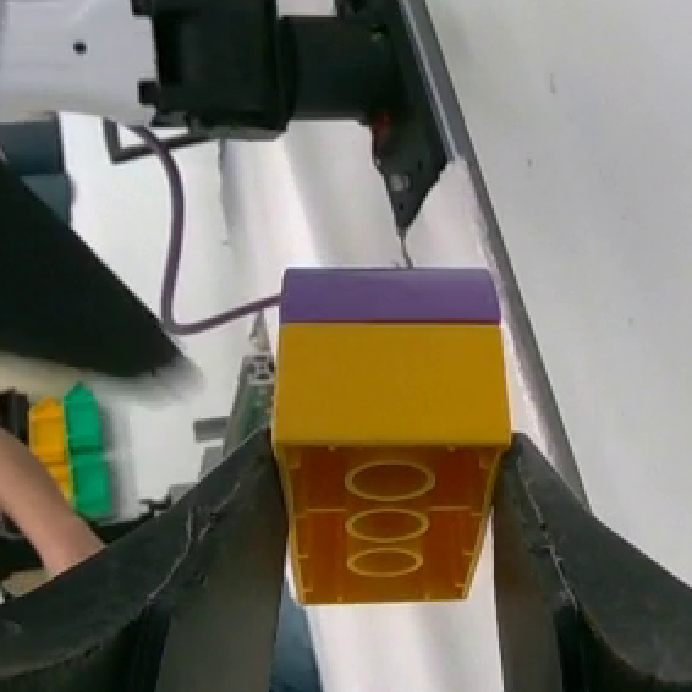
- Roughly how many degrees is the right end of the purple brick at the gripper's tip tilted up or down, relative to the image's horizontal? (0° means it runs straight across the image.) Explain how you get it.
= Ends: right x=500, y=296; left x=282, y=296
Result: 0 degrees
